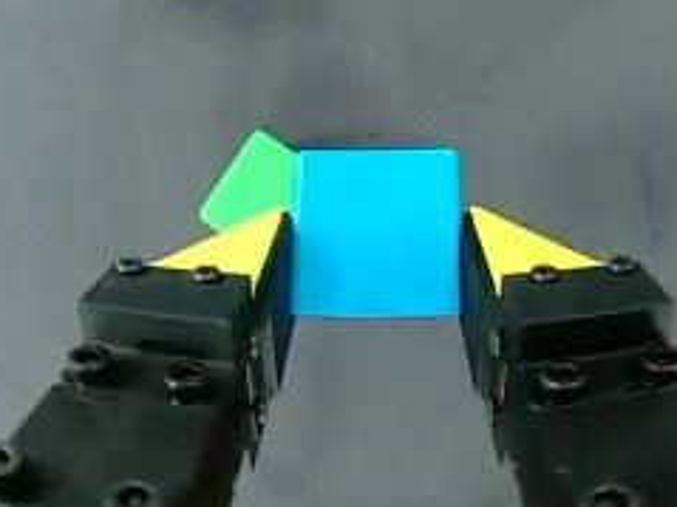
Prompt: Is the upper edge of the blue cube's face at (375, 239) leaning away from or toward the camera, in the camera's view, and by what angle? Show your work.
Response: Normal (right, down, forward): [-0.10, -0.05, -0.99]
Result: Away from the camera by 4°.

